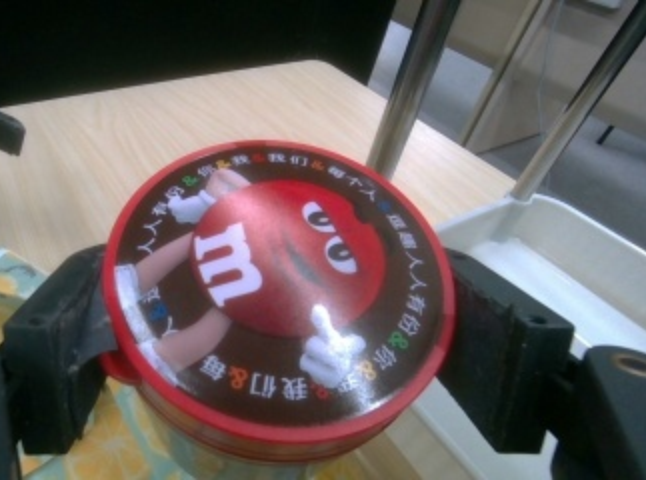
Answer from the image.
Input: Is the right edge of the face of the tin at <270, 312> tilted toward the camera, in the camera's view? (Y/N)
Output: N
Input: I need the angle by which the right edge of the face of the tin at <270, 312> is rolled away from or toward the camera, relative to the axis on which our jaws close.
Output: away from the camera by 3°
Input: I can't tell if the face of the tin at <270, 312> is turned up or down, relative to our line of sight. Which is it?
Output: up
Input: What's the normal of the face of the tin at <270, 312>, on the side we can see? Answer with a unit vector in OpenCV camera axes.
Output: (0.24, -0.55, -0.80)
